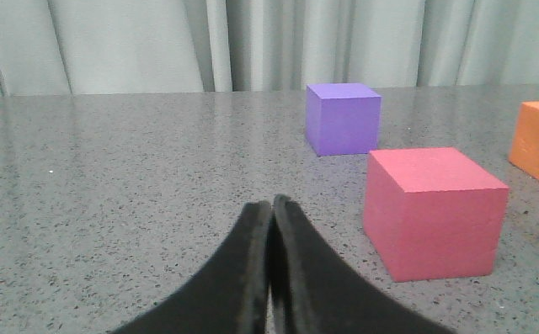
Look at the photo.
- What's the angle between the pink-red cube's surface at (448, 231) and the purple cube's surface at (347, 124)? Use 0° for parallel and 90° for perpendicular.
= 4°
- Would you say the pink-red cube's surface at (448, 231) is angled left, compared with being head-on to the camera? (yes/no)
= no
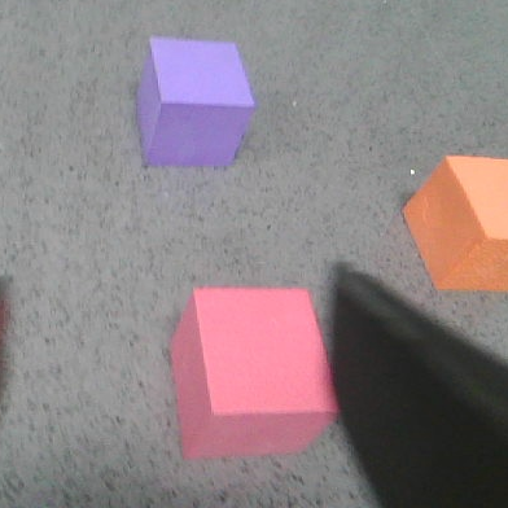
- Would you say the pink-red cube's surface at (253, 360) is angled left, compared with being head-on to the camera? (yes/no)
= no
